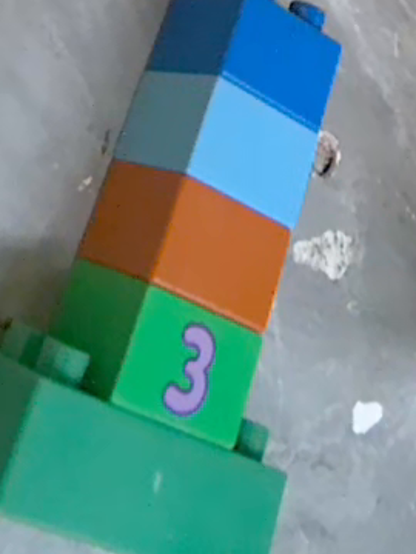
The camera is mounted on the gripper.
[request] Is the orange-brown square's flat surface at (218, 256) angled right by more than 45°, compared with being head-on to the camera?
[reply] No
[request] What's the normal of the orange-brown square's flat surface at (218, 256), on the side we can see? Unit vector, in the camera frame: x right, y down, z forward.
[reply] (0.57, 0.12, -0.81)
